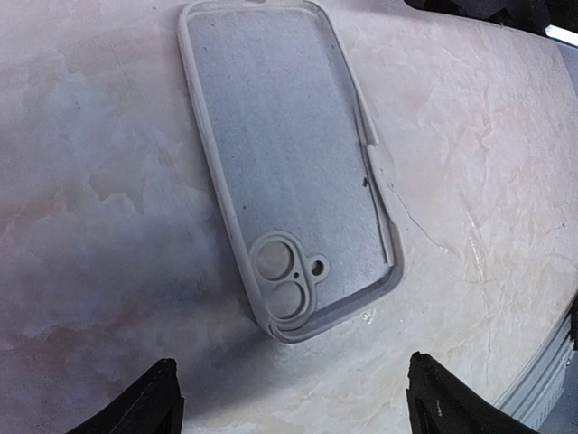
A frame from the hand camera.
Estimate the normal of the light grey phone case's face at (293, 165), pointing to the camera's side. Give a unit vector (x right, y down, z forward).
[0.38, -0.06, -0.92]
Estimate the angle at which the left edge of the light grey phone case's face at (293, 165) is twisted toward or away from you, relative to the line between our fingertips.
23° toward me
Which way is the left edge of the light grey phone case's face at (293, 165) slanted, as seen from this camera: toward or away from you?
toward me
